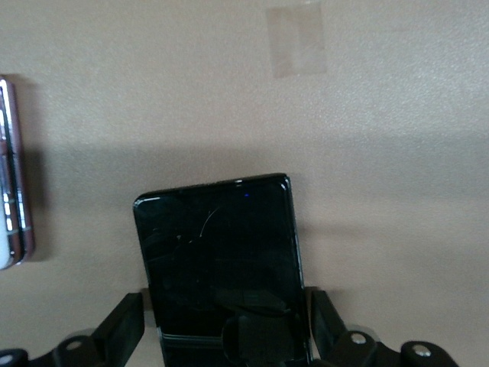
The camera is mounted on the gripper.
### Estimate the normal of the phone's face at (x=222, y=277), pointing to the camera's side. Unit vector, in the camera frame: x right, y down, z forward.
(-0.06, 0.12, -0.99)

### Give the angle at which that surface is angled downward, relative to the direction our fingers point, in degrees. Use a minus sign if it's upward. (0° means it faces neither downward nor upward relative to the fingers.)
3

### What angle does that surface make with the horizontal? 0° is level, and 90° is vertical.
3 deg

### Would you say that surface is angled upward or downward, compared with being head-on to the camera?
Down

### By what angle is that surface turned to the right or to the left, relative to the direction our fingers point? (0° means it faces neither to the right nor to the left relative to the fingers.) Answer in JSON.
{"direction": "left", "degrees": 3}

